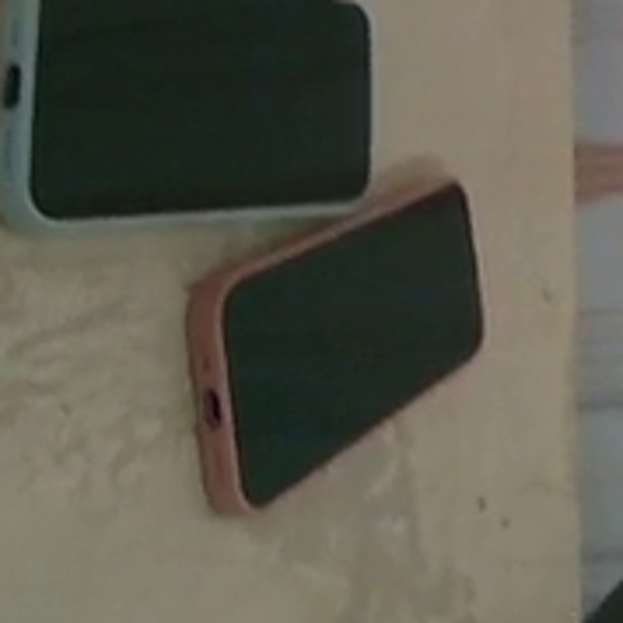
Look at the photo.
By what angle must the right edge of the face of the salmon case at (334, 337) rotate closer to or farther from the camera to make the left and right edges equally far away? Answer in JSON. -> {"turn": "closer", "degrees": 56}
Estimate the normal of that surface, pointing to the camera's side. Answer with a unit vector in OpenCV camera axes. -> [0.82, -0.01, -0.58]
